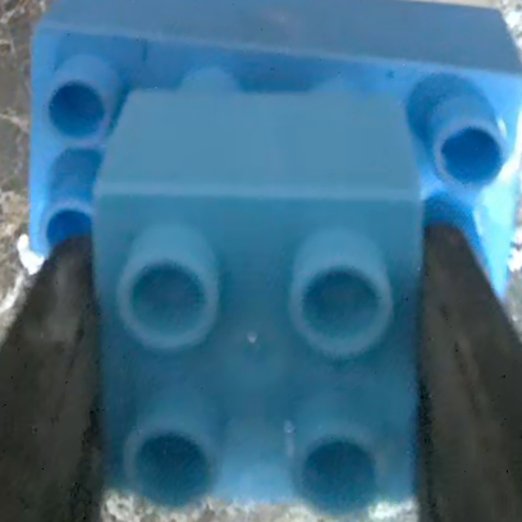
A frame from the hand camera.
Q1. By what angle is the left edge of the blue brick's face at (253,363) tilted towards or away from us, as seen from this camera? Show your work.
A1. Normal (right, down, forward): (0.00, 0.51, -0.86)
Result: 1 degree away

